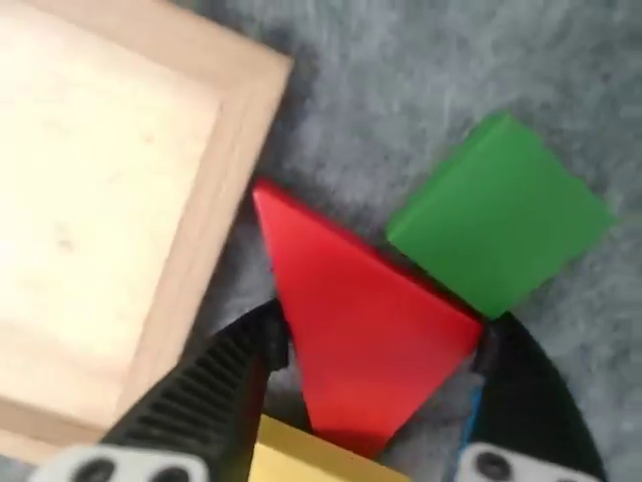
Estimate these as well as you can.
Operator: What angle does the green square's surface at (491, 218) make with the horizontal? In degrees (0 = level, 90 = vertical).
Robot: 3 deg
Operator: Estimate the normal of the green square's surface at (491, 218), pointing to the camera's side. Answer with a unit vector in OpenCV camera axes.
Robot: x=0.00, y=0.43, z=-0.90
